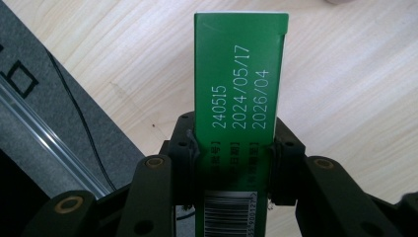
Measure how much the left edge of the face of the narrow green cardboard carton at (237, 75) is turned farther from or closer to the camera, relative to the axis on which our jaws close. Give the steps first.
Normal (right, down, forward): (-0.05, 0.32, -0.95)
Line between the fingertips: (1.00, 0.00, 0.00)
Result: 3° farther
